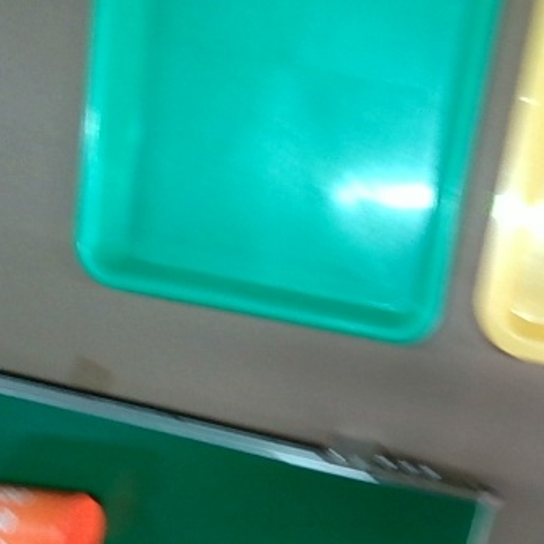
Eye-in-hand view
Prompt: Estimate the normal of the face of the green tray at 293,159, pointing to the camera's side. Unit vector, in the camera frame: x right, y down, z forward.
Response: [-0.30, 0.00, -0.95]

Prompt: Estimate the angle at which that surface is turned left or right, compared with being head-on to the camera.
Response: Left by 16°.

